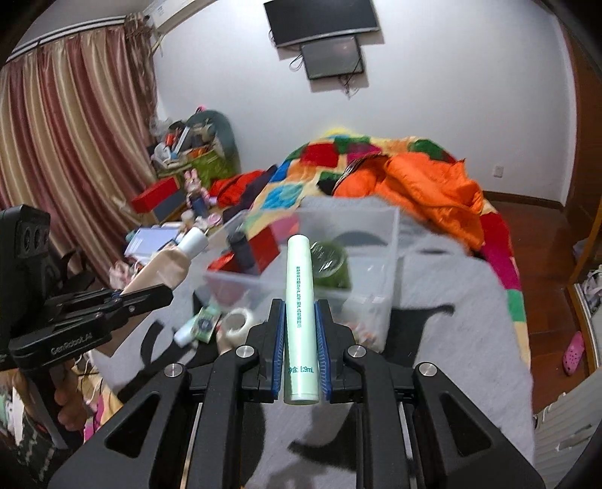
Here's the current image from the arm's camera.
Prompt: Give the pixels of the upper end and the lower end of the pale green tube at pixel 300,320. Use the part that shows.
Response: 298,234 and 301,404

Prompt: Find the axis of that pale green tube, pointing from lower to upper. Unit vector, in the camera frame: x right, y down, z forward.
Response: x=-0.02, y=-0.66, z=0.75

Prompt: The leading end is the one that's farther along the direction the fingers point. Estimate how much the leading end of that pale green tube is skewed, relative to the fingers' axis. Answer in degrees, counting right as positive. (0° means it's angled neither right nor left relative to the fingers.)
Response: 0

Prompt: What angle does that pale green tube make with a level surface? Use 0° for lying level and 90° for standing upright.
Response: 6°.

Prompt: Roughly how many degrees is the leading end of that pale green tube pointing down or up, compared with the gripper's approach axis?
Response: Up by 28°.

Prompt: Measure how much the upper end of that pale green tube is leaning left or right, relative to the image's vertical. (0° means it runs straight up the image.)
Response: Left by 1°.

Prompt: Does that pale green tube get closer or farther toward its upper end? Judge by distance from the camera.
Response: Farther.

